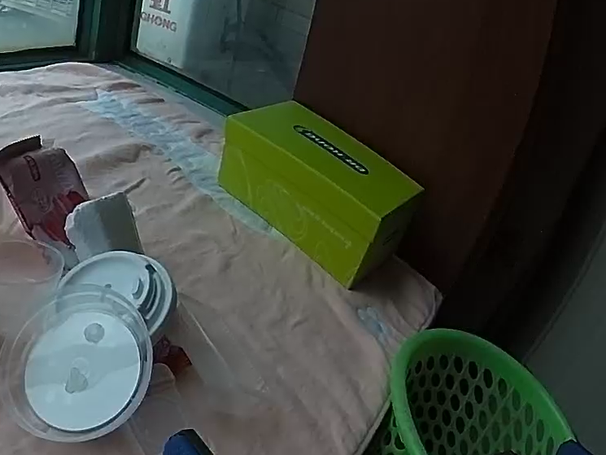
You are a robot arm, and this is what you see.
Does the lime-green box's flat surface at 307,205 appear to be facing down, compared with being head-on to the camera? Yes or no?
Yes
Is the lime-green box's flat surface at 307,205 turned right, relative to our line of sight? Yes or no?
No
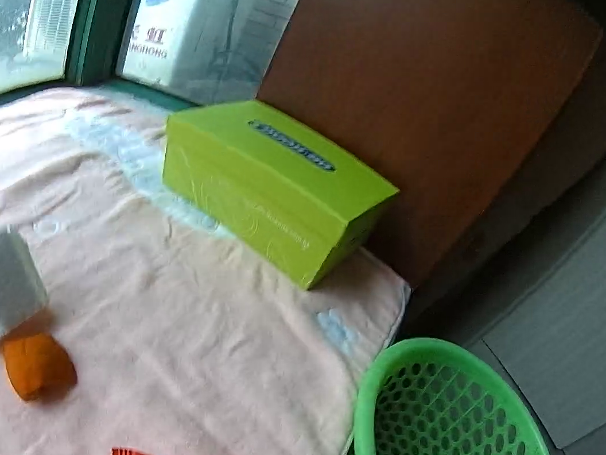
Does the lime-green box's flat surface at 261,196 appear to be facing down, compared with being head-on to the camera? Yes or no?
Yes
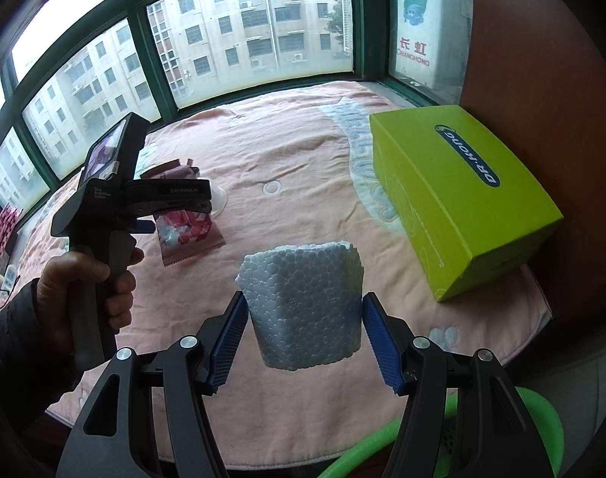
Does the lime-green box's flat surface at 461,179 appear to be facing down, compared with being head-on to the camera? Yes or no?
No
